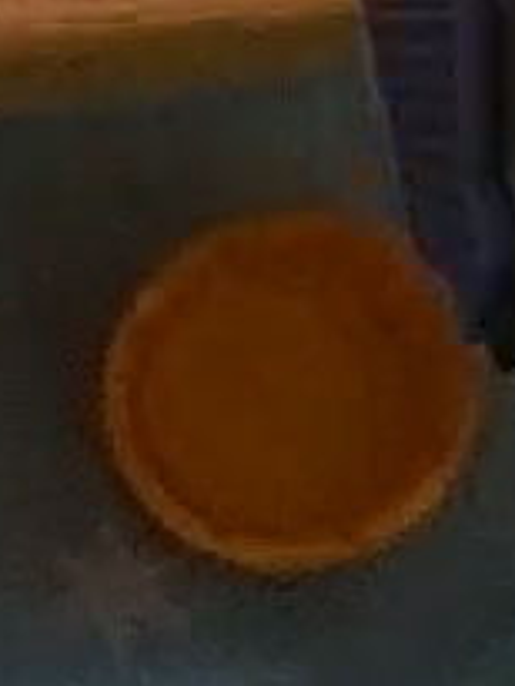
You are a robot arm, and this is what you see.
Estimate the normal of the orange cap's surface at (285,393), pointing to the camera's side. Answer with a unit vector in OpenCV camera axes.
(0.27, -0.02, -0.96)
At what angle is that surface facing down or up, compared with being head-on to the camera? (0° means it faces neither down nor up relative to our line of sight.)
0 degrees
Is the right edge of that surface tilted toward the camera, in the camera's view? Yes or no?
No
